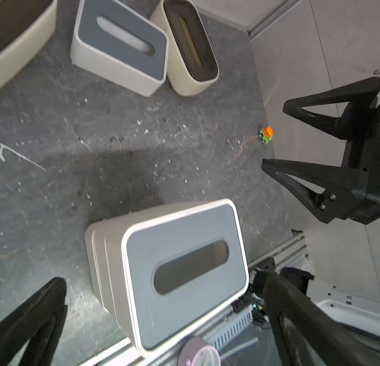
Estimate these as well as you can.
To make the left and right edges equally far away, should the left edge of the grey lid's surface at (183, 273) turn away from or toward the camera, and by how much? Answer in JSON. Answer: {"turn": "away", "degrees": 37}
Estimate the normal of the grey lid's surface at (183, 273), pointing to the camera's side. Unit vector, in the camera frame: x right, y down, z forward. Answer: x=0.63, y=-0.16, z=-0.76
